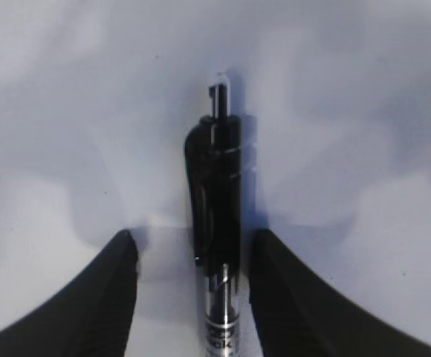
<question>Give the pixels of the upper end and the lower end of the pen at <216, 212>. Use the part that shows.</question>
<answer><211, 83> and <222, 356></answer>
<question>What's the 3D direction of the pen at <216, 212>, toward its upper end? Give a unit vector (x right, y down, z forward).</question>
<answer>(-0.04, -0.94, -0.35)</answer>
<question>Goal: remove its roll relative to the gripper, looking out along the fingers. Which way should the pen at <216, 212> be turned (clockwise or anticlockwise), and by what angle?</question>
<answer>Turn it clockwise by 3°.</answer>
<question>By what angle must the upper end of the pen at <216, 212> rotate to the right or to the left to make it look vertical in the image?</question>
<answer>Turn it to the right by 2°.</answer>
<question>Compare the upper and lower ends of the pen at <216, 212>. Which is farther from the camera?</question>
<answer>The lower end.</answer>
